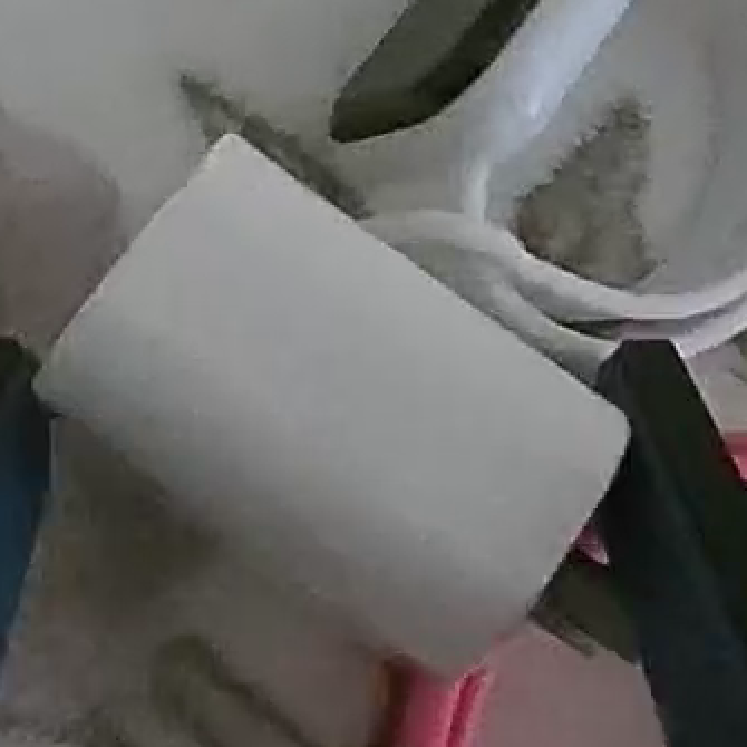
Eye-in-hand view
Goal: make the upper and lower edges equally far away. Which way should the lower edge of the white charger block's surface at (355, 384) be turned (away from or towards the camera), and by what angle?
Turn it 9 degrees away from the camera.
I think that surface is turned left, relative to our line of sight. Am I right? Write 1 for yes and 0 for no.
0
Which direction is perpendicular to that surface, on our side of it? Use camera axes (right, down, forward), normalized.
[0.17, -0.15, -0.97]
